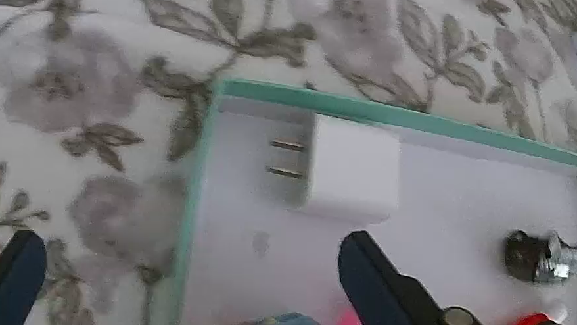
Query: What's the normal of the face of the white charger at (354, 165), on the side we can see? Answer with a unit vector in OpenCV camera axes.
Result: x=0.27, y=-0.23, z=-0.94
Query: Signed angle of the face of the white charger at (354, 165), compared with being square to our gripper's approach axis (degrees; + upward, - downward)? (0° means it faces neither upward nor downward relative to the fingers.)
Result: 34
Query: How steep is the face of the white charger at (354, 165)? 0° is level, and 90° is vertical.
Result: 1°
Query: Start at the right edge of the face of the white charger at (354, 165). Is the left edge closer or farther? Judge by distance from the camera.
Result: Closer
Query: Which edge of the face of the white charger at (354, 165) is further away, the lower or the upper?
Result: The upper edge
